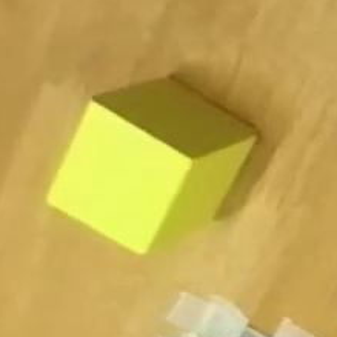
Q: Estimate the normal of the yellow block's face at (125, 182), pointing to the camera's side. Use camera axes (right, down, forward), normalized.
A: [-0.48, 0.38, -0.79]
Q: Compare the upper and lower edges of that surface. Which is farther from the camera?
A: Lower
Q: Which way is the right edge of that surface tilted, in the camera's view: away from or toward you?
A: Toward
